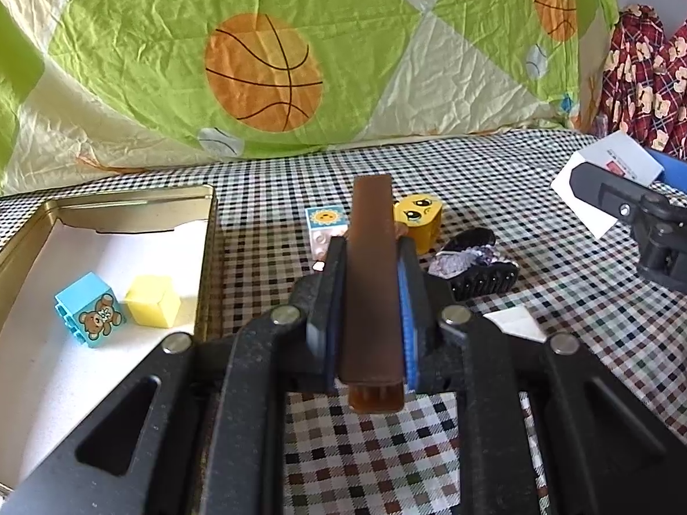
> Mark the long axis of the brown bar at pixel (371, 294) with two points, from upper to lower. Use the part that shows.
(371, 175) and (371, 412)
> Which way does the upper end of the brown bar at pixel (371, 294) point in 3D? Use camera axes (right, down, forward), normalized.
x=0.06, y=-0.77, z=0.64
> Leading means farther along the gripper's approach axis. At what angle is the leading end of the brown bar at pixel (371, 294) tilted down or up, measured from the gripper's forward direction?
Up by 19 deg.
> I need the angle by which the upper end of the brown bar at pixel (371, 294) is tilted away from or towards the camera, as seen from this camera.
Away by 38 deg.
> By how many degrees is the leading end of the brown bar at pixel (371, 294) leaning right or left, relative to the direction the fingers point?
0 deg.
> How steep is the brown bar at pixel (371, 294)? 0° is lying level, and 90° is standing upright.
14 deg.
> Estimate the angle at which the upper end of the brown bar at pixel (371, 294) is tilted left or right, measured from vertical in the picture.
0 deg.
